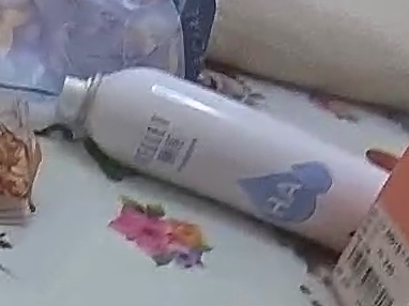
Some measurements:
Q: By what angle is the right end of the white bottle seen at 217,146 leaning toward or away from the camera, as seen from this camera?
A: 7 degrees away
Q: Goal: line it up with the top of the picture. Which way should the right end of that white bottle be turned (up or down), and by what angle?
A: turn it 23 degrees up
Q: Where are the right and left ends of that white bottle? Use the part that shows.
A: 368,216 and 63,86
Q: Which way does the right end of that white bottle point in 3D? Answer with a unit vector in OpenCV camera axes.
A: (0.91, 0.40, 0.10)
